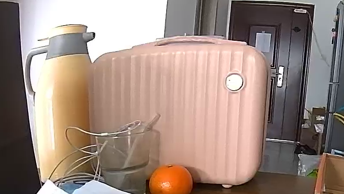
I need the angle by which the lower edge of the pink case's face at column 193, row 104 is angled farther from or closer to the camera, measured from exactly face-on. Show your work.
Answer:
Normal (right, down, forward): (-0.31, 0.08, -0.95)
Result: 6 degrees farther
